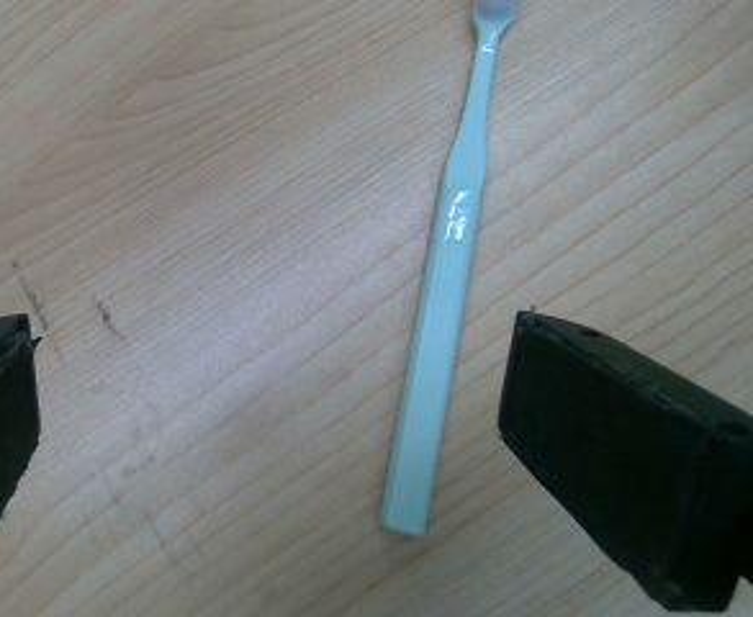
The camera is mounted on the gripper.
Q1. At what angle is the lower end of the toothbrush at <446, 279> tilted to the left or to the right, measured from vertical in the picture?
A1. Left by 10°

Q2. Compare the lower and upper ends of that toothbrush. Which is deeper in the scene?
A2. Upper

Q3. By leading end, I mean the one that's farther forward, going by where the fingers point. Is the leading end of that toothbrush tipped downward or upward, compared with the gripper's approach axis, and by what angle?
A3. Up by 64°

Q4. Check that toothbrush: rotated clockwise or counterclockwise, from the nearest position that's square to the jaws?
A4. CW

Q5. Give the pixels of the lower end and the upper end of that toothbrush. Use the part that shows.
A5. <401, 532> and <494, 0>

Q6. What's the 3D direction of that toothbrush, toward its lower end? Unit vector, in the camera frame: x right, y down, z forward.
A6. x=-0.18, y=0.96, z=-0.20

